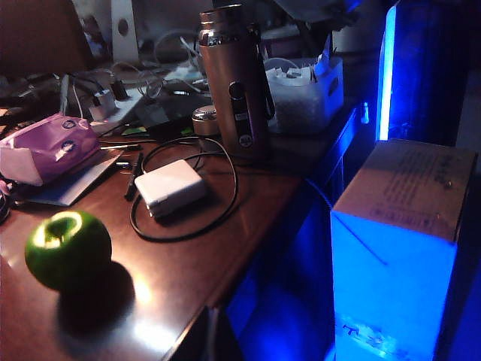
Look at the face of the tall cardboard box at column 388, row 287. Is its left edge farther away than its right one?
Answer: yes
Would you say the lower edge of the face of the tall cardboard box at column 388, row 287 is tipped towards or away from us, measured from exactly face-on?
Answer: away
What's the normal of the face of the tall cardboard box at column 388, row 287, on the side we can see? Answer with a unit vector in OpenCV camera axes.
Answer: [-0.58, 0.50, -0.65]
